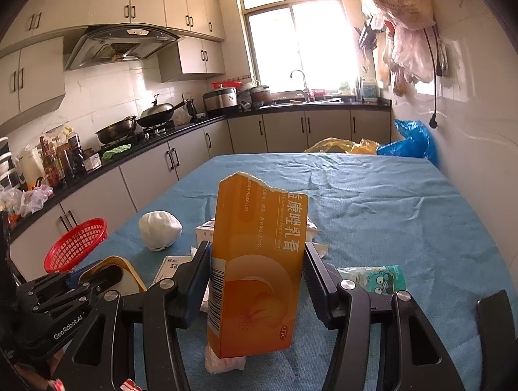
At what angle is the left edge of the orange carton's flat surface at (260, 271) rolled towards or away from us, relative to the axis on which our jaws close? 18° towards us
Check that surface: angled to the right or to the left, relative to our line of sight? To the right
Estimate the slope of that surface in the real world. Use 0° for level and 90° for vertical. 58°
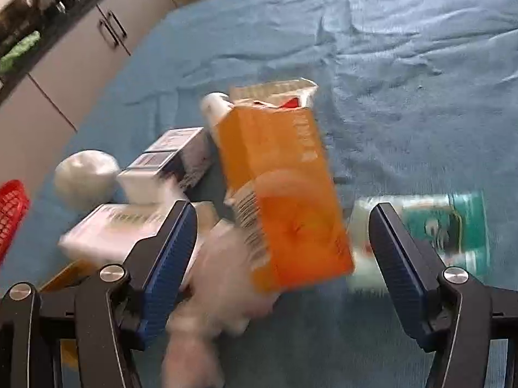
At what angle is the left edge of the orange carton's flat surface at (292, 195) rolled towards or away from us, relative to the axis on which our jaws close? 18° towards us
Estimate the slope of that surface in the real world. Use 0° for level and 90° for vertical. 39°
